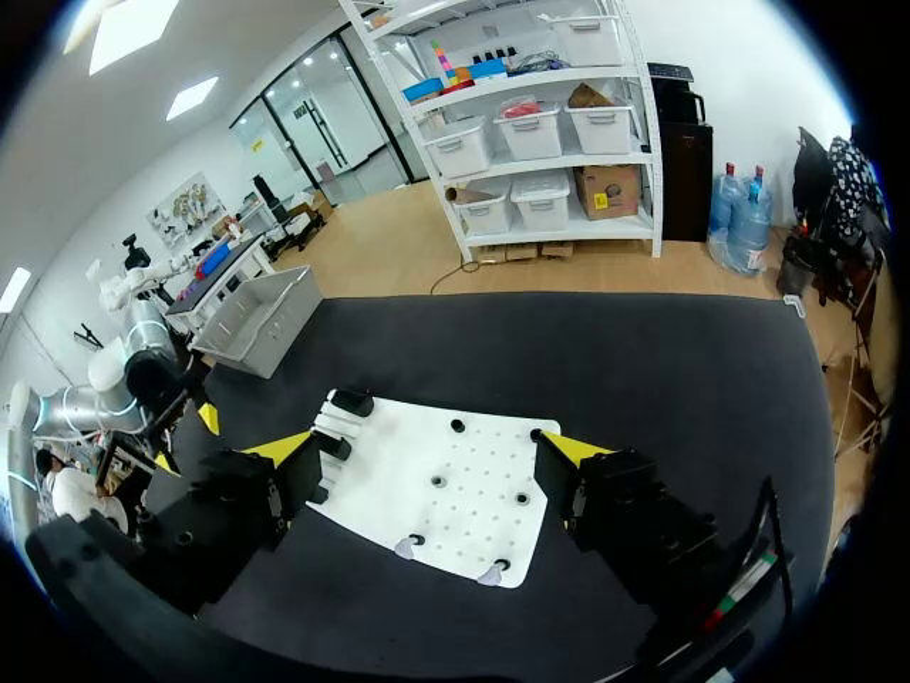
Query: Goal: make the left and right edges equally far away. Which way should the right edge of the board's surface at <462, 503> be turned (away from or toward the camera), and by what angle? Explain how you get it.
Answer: Normal (right, down, forward): (-0.33, -0.62, -0.71)
Result: turn it 18 degrees away from the camera
